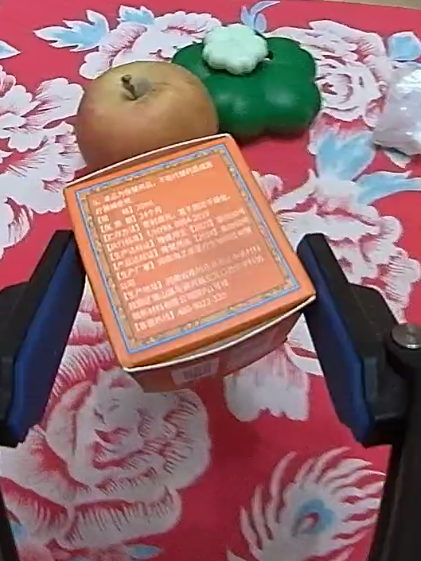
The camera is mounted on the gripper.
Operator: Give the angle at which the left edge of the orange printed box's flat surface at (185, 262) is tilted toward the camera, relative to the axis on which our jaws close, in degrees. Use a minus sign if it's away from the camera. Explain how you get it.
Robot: Normal (right, down, forward): [0.01, -0.37, -0.93]
Line between the fingertips: [1.00, 0.00, 0.04]
Result: -2
